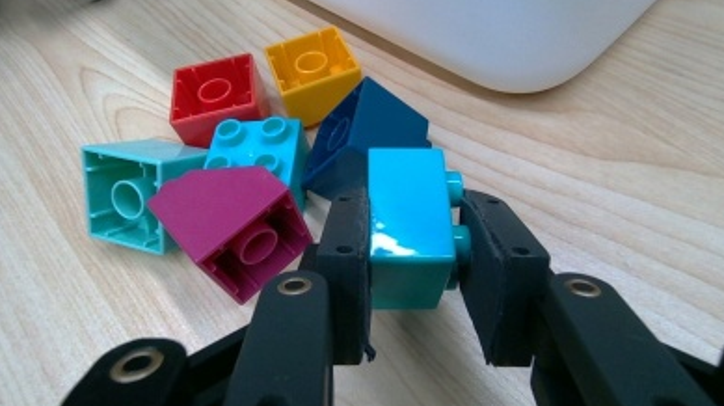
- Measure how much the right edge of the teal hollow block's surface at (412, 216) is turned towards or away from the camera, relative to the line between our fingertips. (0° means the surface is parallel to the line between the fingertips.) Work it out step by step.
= Normal (right, down, forward): [-0.01, -0.66, -0.75]
Line between the fingertips: [1.00, 0.01, -0.04]
Result: Away from the camera by 1°.
